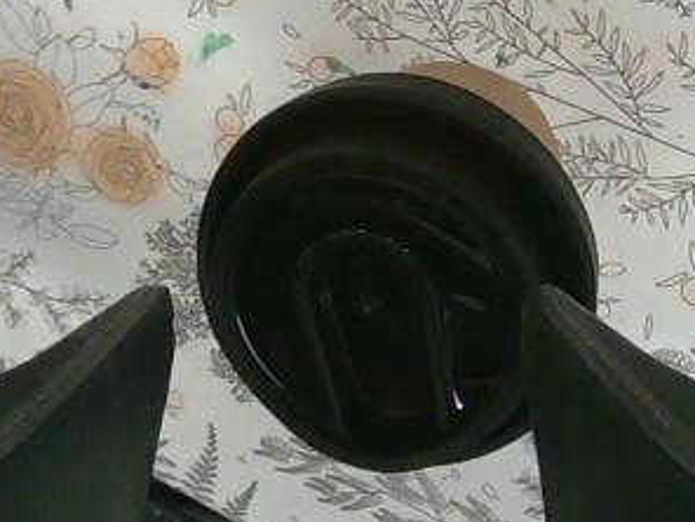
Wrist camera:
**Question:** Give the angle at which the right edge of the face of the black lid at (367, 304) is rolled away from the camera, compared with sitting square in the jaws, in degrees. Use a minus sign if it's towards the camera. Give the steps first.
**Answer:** Normal (right, down, forward): [-0.33, 0.47, -0.82]
Line between the fingertips: [1.00, 0.00, -0.01]
Result: -18

